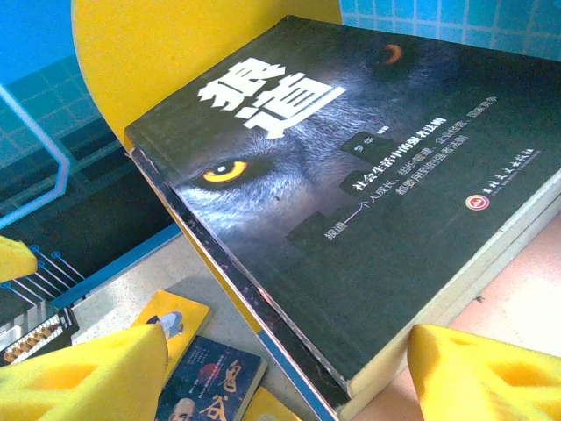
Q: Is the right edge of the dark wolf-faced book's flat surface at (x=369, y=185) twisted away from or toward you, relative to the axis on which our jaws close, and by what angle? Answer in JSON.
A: {"direction": "toward", "degrees": 18}
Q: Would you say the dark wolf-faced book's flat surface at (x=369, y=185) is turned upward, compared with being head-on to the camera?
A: yes
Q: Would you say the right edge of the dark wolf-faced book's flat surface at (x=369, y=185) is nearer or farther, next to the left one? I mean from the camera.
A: nearer
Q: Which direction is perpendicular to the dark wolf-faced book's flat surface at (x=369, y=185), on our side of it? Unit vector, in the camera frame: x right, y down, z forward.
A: [-0.32, -0.65, -0.69]
